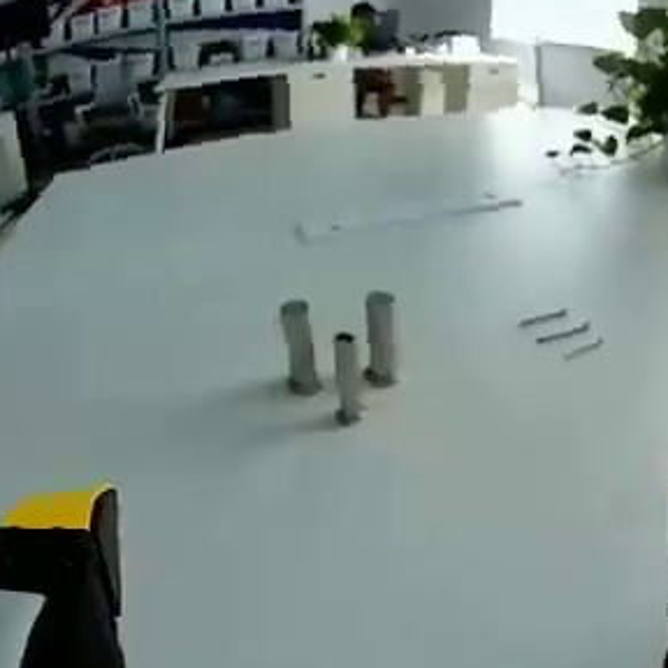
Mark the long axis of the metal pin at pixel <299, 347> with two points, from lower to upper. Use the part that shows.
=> <306, 394> and <293, 300>
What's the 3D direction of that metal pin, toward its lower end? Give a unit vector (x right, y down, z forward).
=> x=0.07, y=0.83, z=0.55
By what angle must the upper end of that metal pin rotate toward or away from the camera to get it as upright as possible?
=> turn it toward the camera by 3 degrees
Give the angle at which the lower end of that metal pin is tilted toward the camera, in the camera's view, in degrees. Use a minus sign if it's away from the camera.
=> -35
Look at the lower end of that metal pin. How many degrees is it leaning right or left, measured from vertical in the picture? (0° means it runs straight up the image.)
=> right by 8 degrees
